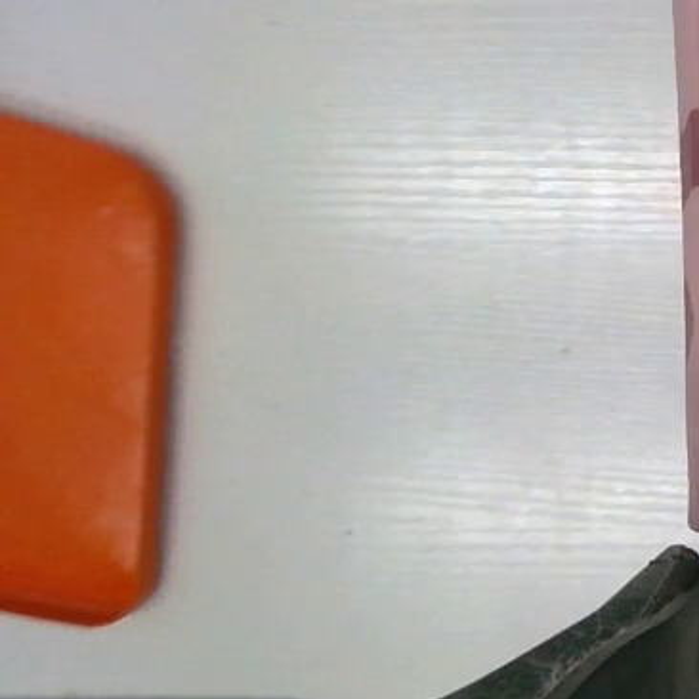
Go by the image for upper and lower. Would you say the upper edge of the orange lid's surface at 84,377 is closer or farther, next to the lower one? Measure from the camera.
Closer.

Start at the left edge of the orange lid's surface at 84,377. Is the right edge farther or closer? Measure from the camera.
Closer.

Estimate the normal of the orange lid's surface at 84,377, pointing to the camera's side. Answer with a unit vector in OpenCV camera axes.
[-0.47, 0.17, -0.86]

